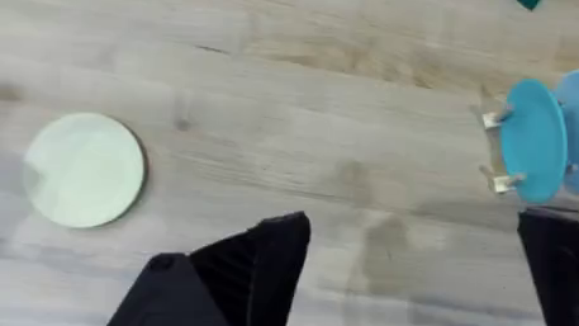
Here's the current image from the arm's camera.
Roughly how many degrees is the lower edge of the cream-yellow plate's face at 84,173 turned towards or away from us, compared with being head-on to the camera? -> towards by 7°
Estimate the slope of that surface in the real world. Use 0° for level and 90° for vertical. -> 1°
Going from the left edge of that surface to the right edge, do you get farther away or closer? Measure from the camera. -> closer
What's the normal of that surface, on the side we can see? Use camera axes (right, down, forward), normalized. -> [-0.21, -0.12, -0.97]
